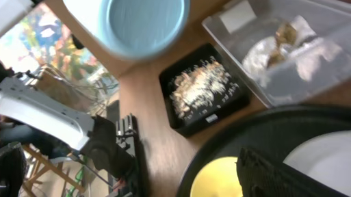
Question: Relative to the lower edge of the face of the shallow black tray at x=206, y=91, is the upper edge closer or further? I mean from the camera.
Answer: Further

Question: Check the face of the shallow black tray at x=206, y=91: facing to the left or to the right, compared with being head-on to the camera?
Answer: To the left

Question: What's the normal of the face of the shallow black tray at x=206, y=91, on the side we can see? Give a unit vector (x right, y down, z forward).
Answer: [-0.51, -0.63, -0.59]

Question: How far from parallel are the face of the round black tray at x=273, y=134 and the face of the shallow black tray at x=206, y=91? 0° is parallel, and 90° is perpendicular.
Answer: 2 degrees

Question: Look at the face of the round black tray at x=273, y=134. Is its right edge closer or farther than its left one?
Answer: Closer

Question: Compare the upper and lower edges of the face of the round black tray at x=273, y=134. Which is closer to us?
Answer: The lower edge

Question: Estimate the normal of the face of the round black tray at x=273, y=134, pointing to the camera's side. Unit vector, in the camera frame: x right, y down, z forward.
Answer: [-0.53, -0.61, -0.59]

